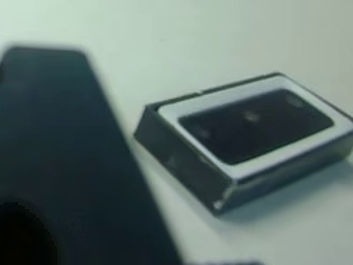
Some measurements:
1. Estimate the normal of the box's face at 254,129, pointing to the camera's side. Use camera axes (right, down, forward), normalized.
[0.38, -0.72, -0.59]
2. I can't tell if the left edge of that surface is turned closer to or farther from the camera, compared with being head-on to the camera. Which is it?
closer
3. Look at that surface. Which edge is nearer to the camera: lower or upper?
lower
